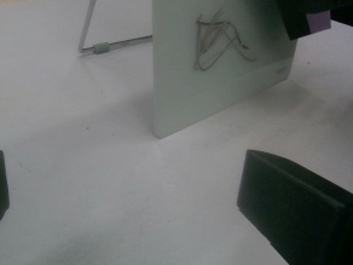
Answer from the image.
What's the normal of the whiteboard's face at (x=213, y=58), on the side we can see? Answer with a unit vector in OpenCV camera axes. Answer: x=0.75, y=0.31, z=-0.58
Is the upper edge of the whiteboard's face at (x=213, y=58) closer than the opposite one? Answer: Yes
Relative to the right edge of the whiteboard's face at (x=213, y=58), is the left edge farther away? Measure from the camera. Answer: No
